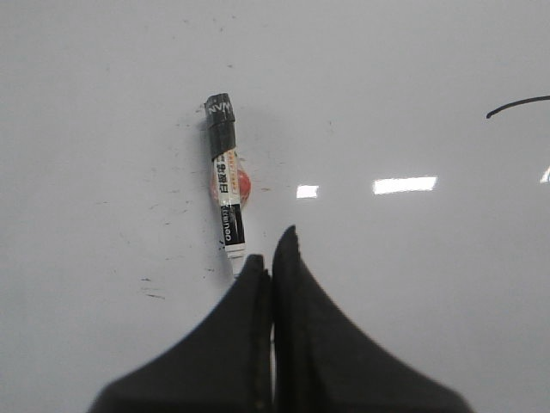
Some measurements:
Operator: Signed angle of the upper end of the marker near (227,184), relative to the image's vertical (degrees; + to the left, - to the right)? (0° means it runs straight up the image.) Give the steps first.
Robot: Ends: upper (217,94); lower (238,273)
Result: 7
